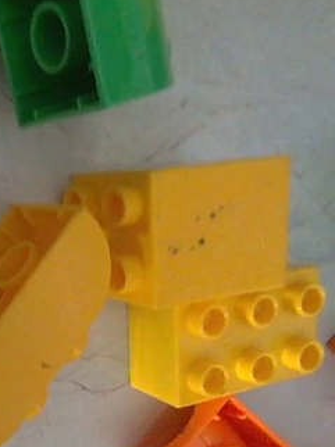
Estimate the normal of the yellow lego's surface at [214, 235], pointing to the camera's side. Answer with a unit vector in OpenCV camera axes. [0.66, 0.07, -0.75]
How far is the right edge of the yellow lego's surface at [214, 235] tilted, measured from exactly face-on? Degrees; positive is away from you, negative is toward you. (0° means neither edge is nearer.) 45
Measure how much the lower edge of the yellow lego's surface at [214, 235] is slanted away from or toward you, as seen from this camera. 7 deg away from me
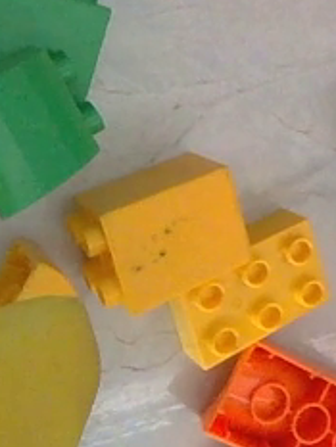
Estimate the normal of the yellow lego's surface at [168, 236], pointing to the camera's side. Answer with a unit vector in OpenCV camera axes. [0.31, 0.22, -0.92]
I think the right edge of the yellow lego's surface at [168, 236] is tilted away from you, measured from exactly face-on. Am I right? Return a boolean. True
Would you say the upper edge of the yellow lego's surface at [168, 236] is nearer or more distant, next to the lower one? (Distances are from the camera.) Nearer
